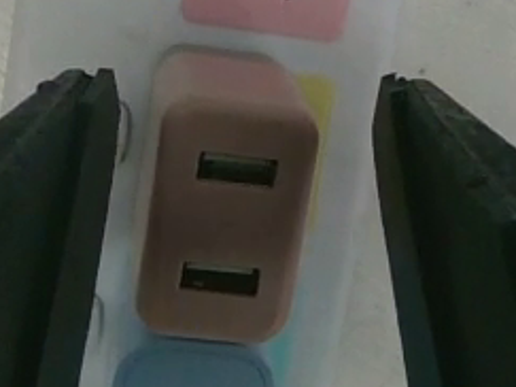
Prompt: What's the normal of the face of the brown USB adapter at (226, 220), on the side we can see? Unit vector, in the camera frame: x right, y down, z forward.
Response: x=0.10, y=0.36, z=-0.93

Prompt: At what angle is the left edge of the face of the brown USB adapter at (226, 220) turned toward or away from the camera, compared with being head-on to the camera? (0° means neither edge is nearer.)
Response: 4° toward.

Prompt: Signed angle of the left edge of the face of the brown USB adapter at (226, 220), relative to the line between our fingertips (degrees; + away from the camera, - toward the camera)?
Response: -6

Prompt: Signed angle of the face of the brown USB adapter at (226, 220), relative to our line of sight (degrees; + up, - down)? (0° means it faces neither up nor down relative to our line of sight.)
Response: -23

